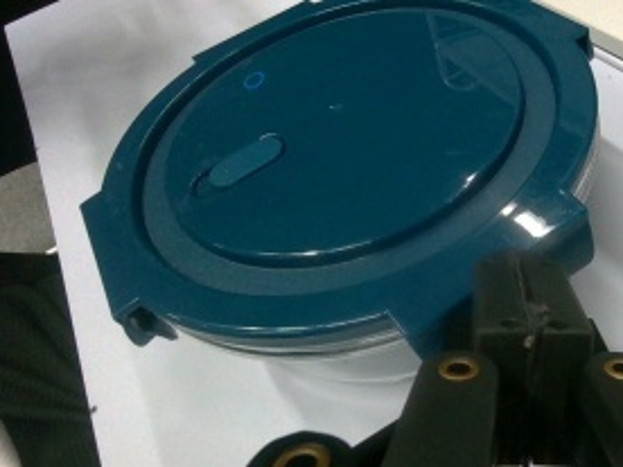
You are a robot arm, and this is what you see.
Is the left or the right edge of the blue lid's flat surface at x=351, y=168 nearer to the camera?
the right edge
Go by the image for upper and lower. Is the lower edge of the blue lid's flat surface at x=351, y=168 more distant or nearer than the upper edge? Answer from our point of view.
nearer
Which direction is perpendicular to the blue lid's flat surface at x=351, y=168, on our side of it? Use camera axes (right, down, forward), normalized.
[-0.39, -0.58, -0.71]
